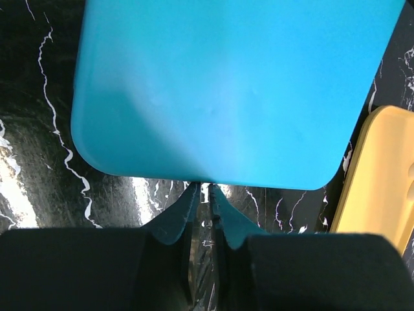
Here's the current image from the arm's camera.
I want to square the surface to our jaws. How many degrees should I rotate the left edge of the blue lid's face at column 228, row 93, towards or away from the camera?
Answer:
Turn it 23° away from the camera
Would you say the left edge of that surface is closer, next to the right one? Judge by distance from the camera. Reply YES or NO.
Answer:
YES
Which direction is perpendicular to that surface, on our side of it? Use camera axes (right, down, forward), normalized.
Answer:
x=0.39, y=0.27, z=-0.88
